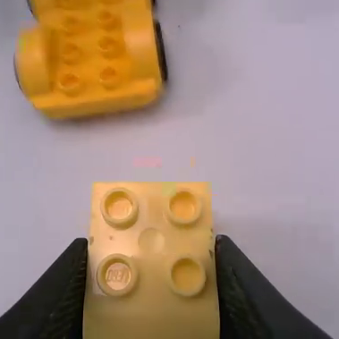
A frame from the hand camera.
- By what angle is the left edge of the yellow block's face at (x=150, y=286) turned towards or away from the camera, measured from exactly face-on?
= 0°
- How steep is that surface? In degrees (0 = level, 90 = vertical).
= 9°
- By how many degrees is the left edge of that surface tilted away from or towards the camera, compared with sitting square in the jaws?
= 0°
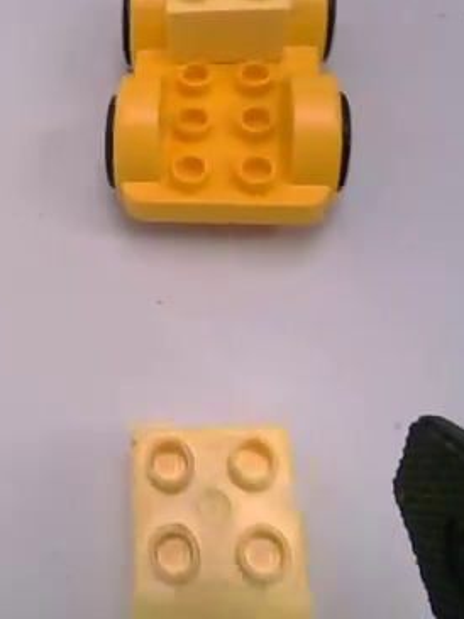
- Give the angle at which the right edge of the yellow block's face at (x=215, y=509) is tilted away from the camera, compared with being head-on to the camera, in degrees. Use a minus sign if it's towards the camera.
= 1
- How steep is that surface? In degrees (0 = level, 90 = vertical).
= 2°
